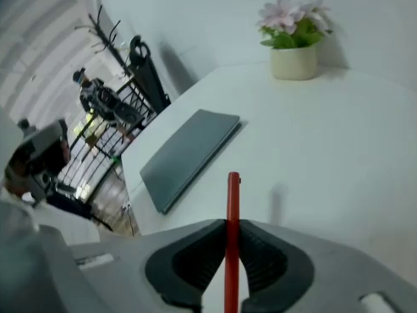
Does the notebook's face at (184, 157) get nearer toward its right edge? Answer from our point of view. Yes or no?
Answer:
Yes
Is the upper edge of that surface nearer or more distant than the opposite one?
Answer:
More distant
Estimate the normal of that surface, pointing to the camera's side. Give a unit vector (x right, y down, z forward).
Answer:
(-0.48, -0.56, -0.68)
